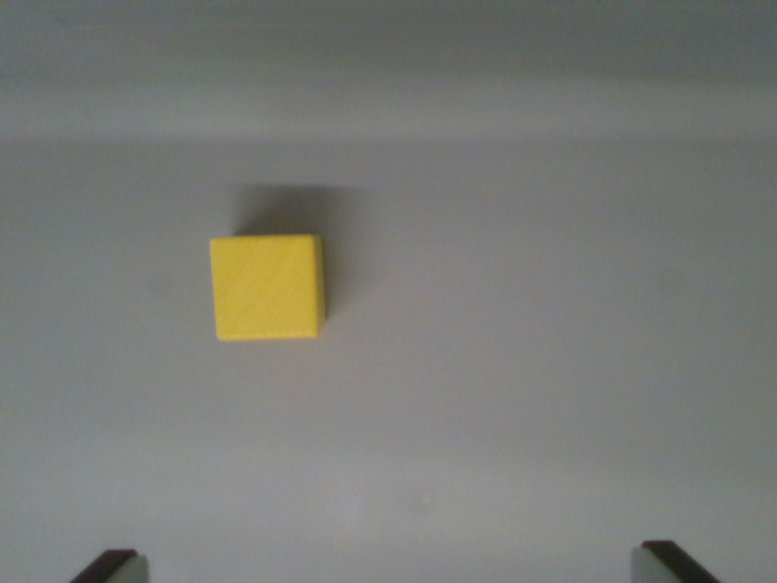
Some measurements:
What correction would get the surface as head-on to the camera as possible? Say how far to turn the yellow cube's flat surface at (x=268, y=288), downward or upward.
turn it upward by 4°
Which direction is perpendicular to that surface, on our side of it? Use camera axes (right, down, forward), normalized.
[0.02, 0.07, -1.00]
